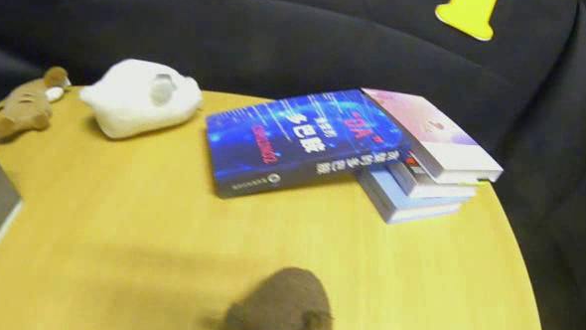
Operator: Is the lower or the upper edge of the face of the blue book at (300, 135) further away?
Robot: upper
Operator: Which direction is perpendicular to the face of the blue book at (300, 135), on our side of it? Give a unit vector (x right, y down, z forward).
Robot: x=-0.08, y=-0.73, z=-0.67
